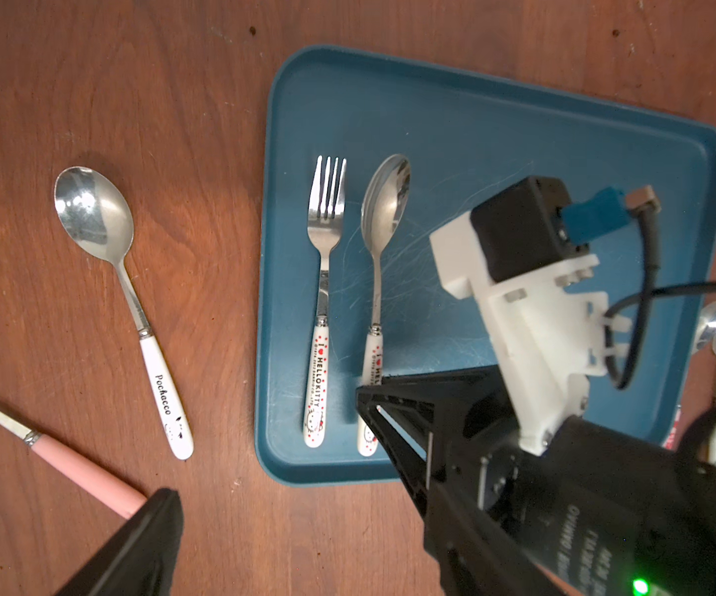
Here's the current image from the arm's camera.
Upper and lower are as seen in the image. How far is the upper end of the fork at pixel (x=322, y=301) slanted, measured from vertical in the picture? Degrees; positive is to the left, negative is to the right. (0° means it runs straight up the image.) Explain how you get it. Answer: Ends: upper (x=330, y=156); lower (x=314, y=447)
Result: -3
